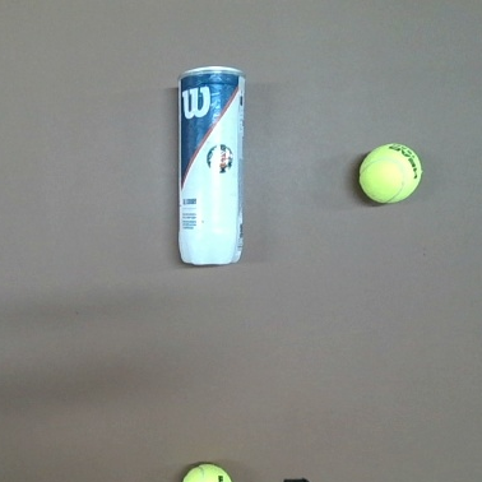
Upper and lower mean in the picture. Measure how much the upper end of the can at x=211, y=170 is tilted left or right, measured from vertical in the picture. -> 0 degrees
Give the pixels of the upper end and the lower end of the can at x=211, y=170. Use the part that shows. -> x=211, y=66 and x=211, y=264
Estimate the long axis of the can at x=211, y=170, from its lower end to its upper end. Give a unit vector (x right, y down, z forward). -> x=0.01, y=-1.00, z=-0.04
